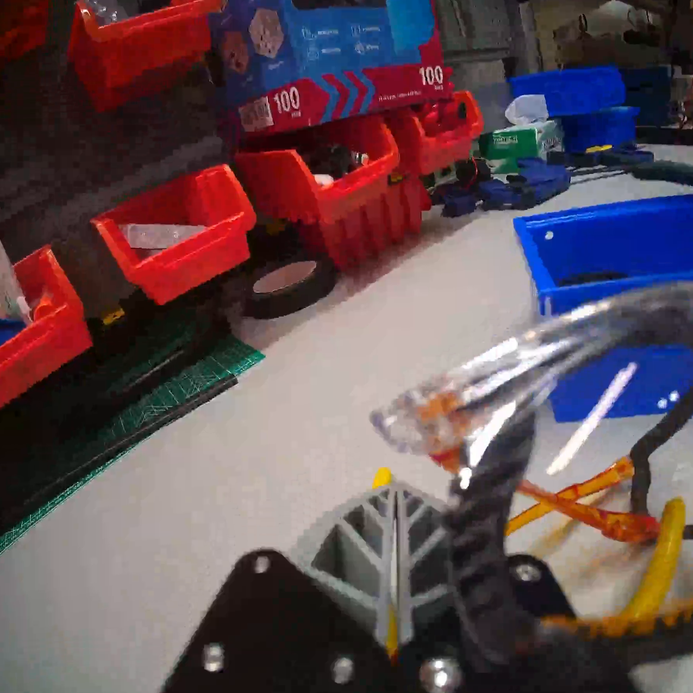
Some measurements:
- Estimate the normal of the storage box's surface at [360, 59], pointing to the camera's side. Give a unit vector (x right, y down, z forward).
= (0.62, 0.28, -0.74)
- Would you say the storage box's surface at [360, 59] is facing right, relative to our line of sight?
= Yes
